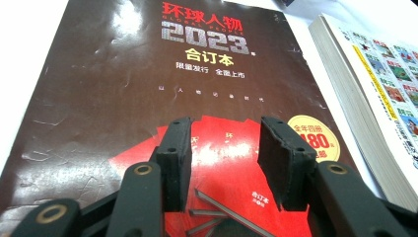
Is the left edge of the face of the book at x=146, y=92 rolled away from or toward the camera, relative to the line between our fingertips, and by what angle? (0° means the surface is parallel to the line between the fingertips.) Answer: 17° toward the camera
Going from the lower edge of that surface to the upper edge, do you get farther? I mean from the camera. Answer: yes
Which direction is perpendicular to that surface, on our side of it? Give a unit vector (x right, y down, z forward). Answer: [0.30, -0.52, -0.80]
